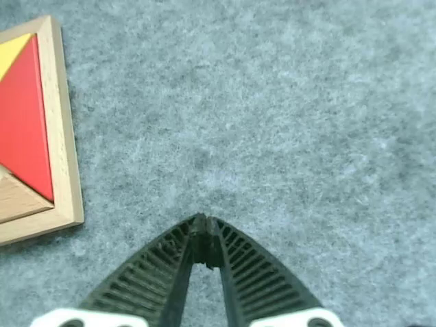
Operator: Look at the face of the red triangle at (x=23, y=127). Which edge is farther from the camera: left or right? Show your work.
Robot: Normal (right, down, forward): [-0.20, -0.20, -0.96]
Result: left
